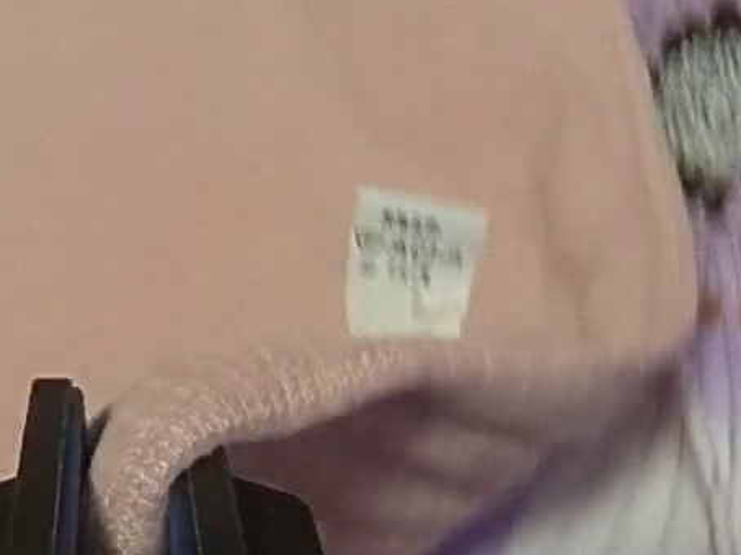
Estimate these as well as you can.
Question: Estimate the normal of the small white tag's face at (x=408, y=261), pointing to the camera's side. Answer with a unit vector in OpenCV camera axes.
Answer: x=-0.29, y=-0.46, z=-0.84

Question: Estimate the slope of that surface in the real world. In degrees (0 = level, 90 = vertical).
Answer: 3 deg

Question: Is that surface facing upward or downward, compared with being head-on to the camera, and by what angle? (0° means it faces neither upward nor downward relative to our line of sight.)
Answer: 29 deg up

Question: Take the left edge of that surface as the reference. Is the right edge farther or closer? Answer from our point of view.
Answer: Closer

